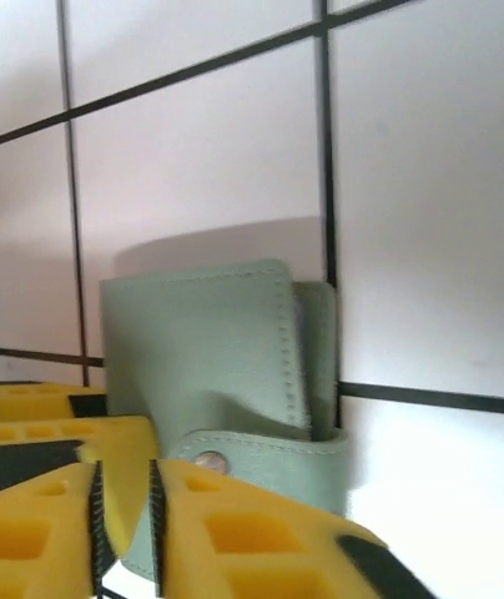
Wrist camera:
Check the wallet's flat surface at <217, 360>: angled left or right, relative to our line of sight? left
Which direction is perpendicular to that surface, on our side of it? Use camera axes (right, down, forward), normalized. (-0.45, 0.05, -0.89)
